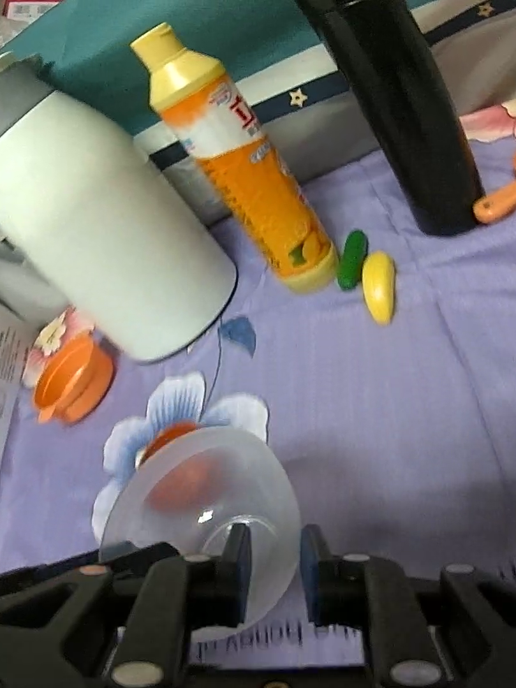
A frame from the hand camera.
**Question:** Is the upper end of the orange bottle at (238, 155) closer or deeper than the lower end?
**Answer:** closer

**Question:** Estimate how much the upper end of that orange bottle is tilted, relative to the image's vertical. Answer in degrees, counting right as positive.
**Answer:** -34

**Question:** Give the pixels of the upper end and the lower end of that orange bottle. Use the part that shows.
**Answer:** (149, 31) and (321, 288)

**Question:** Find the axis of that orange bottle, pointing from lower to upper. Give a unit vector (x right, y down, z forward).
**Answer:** x=-0.50, y=-0.65, z=-0.58

